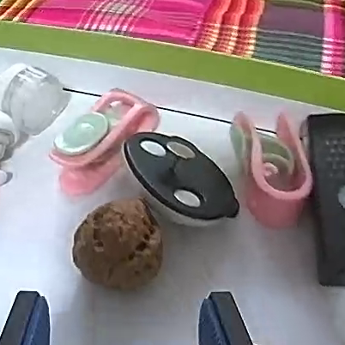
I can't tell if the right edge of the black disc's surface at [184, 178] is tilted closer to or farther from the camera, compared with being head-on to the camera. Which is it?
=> farther
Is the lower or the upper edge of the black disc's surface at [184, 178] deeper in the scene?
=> upper
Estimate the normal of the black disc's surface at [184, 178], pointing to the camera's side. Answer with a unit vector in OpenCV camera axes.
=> [0.39, -0.75, -0.54]
